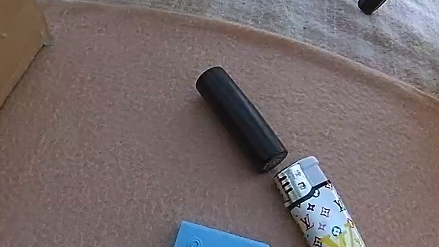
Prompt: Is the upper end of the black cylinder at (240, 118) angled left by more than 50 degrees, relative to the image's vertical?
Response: No.

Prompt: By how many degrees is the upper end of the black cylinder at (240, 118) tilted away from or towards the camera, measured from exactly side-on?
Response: 24 degrees away from the camera.

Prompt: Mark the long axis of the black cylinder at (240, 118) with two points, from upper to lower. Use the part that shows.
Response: (204, 71) and (275, 166)

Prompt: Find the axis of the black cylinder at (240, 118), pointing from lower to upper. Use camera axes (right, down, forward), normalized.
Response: x=-0.53, y=-0.74, z=0.41

